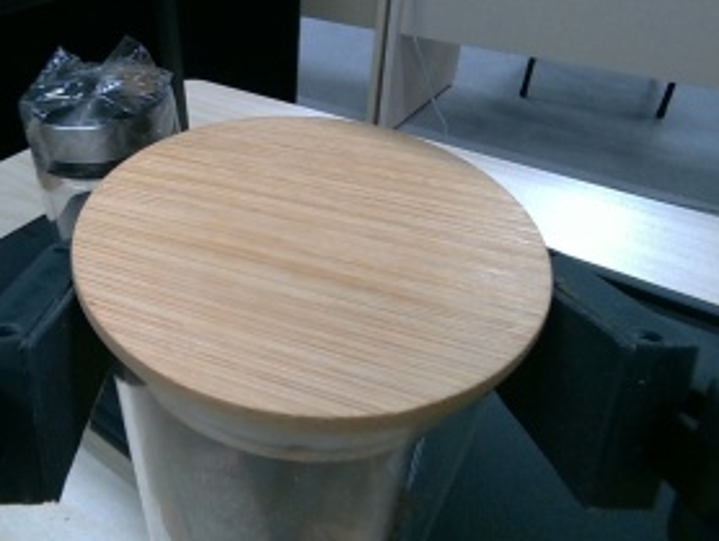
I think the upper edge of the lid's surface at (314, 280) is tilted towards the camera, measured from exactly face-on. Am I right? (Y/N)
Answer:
N
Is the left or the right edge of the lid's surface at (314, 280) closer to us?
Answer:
Left
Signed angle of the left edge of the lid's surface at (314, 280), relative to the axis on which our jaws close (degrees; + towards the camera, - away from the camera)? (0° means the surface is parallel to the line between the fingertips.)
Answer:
1
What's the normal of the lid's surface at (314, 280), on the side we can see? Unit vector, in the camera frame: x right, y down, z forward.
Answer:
[0.15, -0.73, -0.66]
